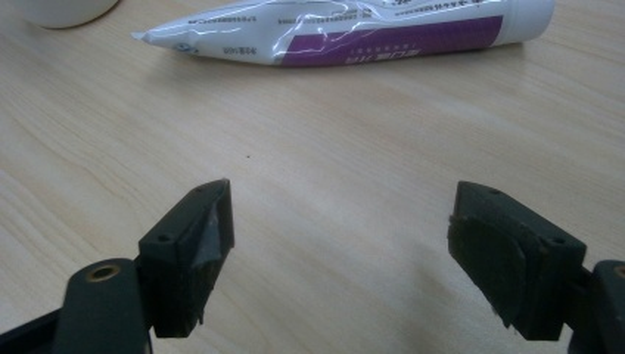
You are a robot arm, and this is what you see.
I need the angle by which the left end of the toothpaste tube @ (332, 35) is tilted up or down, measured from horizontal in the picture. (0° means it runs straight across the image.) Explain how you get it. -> Ends: left (134, 39); right (547, 32)
Result: 1° down.
